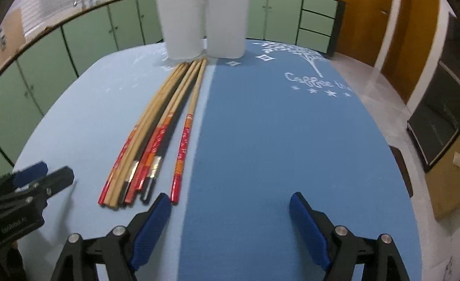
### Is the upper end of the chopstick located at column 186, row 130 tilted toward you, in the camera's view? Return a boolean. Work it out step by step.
Ends: upper column 205, row 58; lower column 173, row 204
Axis, lower to upper (right, down, forward): [0.00, -0.75, 0.66]
Result: false

